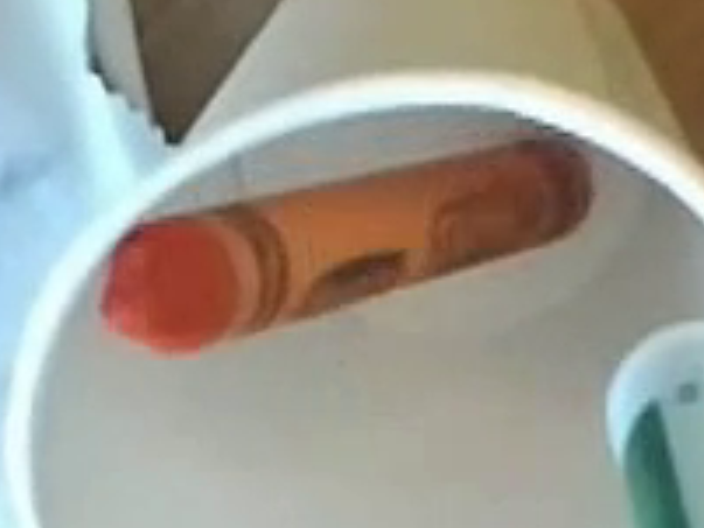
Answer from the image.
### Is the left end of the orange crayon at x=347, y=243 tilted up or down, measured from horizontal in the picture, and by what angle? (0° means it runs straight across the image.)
16° down

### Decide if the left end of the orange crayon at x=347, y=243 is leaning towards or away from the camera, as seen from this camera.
towards

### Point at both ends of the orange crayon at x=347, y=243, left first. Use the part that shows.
x=103, y=311 and x=592, y=174

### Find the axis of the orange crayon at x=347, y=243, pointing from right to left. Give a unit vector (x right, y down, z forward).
x=-0.66, y=0.19, z=-0.73

